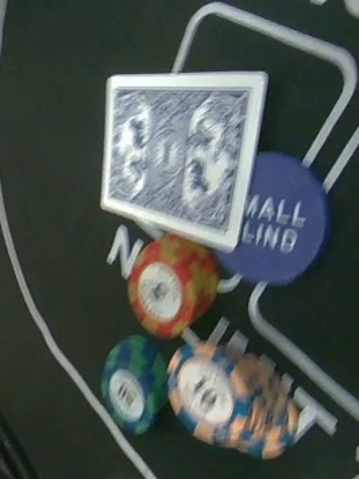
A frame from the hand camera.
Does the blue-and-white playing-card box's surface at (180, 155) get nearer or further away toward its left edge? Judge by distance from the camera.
Further away
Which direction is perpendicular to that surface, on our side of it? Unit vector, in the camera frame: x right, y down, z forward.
[-0.74, 0.13, -0.66]
